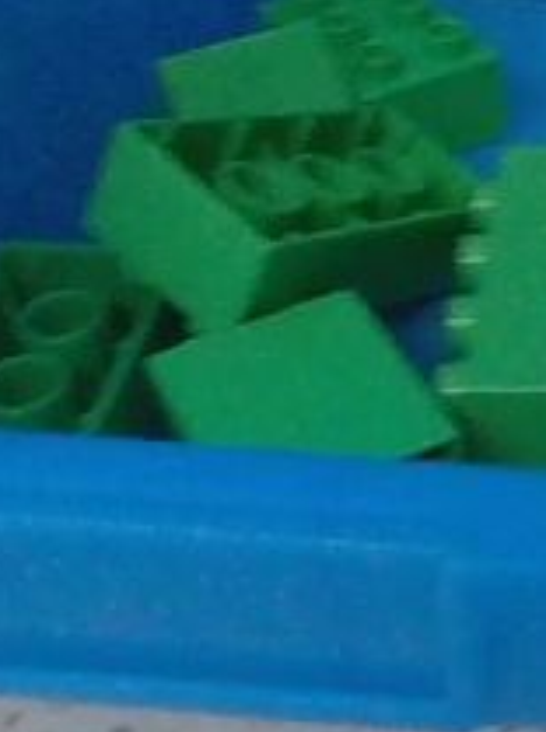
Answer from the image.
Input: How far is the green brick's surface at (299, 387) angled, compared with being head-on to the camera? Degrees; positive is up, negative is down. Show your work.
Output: Normal (right, down, forward): x=-0.20, y=-0.72, z=-0.66
Result: 46
